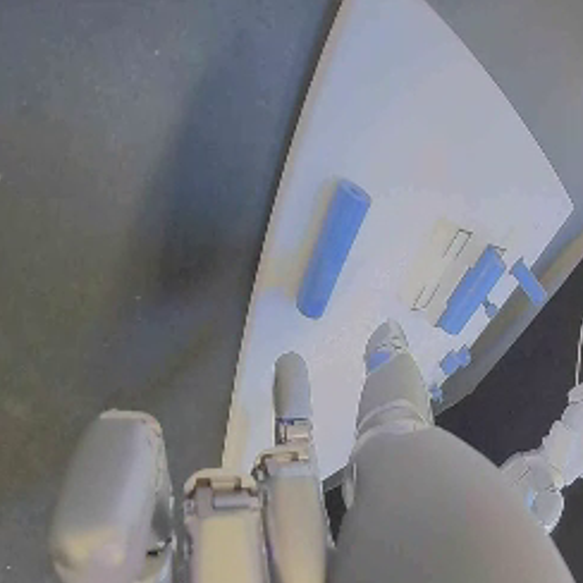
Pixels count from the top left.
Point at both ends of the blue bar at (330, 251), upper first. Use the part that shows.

(356, 185) and (305, 315)

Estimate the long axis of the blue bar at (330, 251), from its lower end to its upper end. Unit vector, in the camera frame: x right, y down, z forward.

[0.32, -0.80, -0.51]

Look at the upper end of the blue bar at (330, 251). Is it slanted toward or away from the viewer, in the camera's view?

toward

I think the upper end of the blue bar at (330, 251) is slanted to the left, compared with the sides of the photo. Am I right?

no

